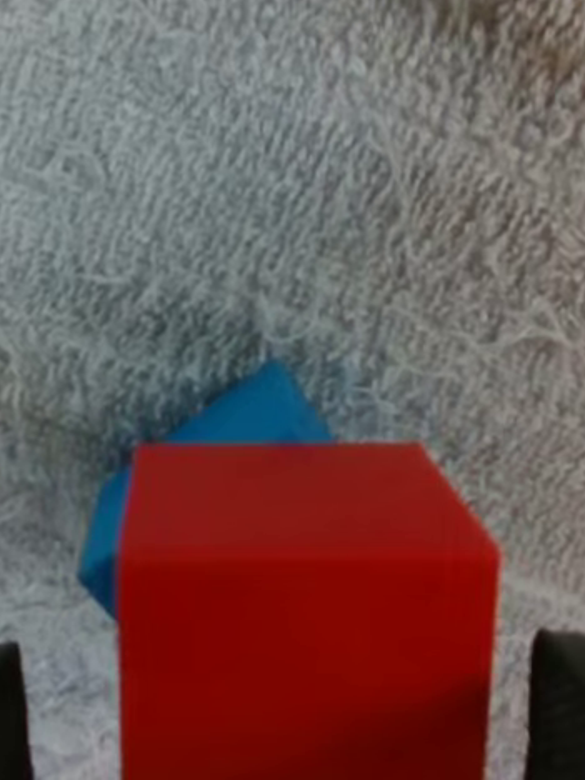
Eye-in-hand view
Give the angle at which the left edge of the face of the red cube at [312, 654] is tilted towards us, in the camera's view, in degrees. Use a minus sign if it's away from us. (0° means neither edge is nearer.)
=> 8
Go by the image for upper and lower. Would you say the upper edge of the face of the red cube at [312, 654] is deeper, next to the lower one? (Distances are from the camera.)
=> no
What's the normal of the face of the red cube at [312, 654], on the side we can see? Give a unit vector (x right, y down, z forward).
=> x=0.11, y=0.26, z=-0.96
